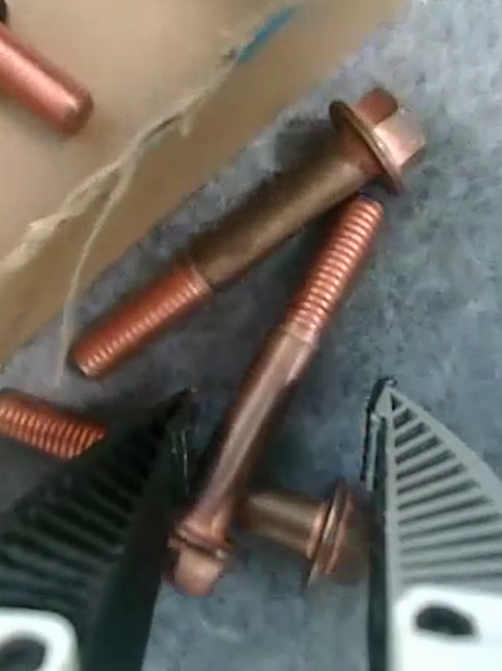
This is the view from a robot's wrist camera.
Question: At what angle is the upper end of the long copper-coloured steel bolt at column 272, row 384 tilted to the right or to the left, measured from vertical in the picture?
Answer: right by 27°

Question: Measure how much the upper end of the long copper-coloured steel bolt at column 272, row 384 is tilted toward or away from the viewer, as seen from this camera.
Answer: away by 6°

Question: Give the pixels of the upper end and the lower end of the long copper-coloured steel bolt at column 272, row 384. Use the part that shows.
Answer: column 366, row 197 and column 173, row 584

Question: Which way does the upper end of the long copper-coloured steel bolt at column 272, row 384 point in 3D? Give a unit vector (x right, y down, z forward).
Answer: (0.45, -0.88, 0.14)

